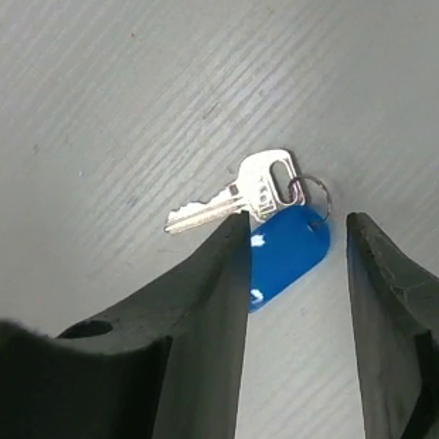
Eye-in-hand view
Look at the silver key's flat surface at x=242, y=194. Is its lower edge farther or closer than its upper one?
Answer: farther
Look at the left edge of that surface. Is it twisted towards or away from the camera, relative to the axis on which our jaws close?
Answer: away
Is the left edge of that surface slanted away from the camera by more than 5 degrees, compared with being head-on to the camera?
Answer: yes
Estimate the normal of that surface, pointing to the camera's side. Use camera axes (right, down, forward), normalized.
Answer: (-0.34, 0.18, -0.93)
